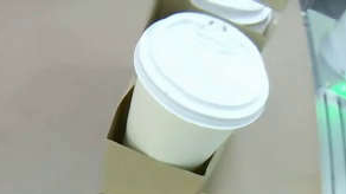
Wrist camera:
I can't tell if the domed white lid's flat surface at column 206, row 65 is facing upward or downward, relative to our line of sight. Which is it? Up
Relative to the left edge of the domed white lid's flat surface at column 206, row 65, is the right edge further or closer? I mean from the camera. Further
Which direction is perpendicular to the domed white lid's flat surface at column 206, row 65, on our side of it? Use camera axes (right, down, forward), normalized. (0.23, -0.53, -0.81)
